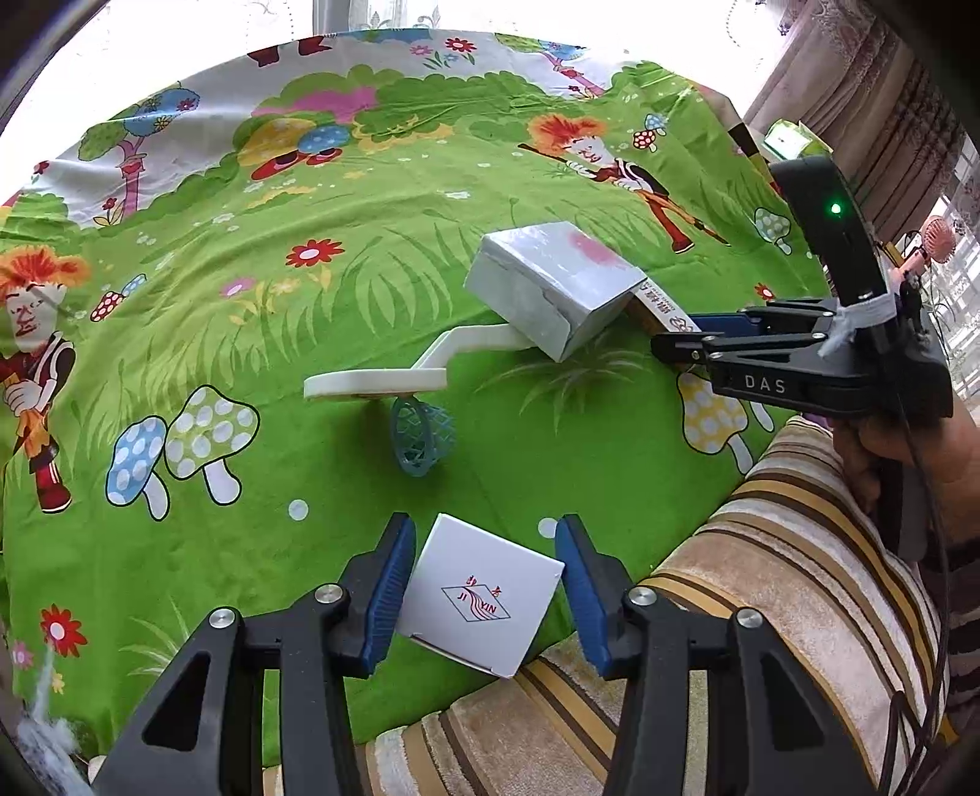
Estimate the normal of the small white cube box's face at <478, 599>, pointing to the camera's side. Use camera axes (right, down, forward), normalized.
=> (0.05, -0.47, -0.88)
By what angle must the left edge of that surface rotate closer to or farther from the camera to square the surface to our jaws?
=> turn it farther from the camera by 1 degree
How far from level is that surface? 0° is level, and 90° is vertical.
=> 6 degrees
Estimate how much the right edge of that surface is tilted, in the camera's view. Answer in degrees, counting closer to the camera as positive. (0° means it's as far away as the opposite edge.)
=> -1
